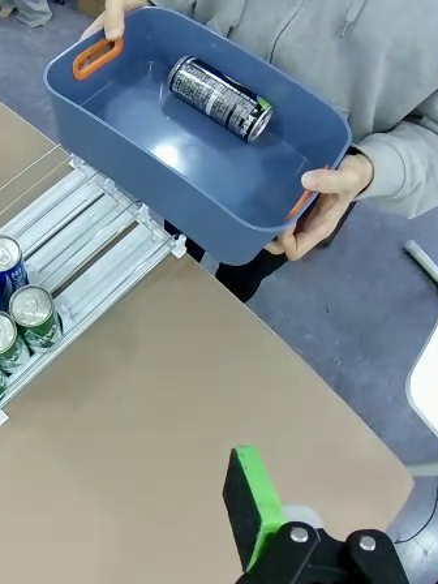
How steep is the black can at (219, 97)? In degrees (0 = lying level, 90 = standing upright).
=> 1°
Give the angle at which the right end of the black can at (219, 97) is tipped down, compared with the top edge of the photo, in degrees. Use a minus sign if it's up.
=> 32
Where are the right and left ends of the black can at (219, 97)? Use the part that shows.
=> (265, 127) and (172, 69)
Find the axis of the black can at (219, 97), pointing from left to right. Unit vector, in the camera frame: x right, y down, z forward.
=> [0.79, 0.61, -0.01]
